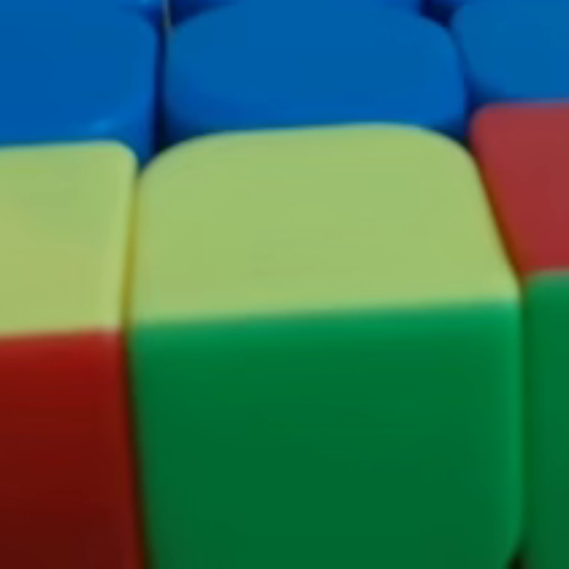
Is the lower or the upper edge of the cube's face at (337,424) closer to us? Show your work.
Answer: Normal (right, down, forward): x=0.08, y=0.45, z=-0.89
Result: The upper edge
